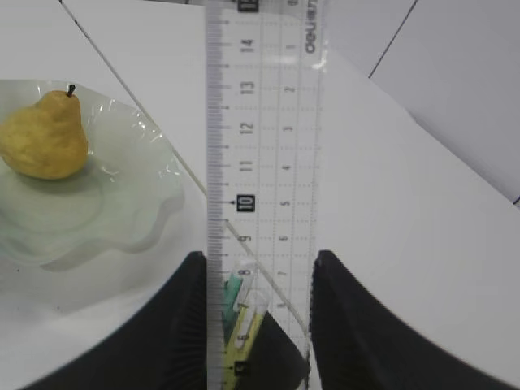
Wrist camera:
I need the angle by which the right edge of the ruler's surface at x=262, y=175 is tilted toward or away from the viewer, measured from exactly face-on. 3 deg away from the viewer
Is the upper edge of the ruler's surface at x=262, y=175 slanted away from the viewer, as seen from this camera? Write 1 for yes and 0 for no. 0
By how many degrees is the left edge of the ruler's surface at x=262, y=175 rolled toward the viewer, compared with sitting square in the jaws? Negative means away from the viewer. 1
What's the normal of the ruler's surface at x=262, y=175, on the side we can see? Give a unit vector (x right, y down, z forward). [0.04, 0.23, -0.97]
